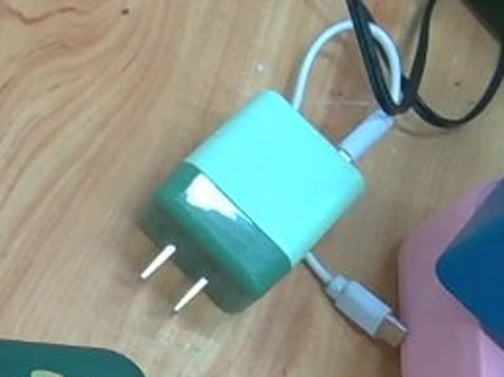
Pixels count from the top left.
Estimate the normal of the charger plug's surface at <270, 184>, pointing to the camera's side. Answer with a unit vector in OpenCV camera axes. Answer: (0.32, -0.39, -0.86)
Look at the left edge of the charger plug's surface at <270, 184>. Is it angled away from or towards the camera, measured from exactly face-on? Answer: towards the camera
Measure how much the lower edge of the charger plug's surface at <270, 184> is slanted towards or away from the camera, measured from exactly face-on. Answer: 24° towards the camera
